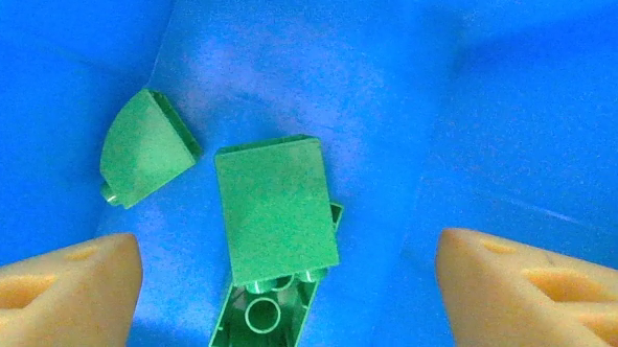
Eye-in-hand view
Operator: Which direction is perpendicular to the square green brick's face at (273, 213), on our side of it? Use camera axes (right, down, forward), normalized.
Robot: x=0.16, y=0.12, z=-0.98
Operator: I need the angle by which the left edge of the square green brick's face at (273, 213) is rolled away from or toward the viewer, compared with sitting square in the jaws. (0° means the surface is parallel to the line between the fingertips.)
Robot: 6° toward
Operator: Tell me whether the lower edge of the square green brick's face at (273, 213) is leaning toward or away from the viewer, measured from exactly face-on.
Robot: away
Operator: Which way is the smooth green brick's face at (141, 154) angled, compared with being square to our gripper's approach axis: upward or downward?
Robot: up
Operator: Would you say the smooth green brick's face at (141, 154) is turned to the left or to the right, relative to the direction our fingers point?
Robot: right
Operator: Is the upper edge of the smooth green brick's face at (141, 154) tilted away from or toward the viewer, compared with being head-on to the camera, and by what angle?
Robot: 5° toward
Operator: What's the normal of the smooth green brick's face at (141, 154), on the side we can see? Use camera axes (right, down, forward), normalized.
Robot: x=0.20, y=0.13, z=-0.97
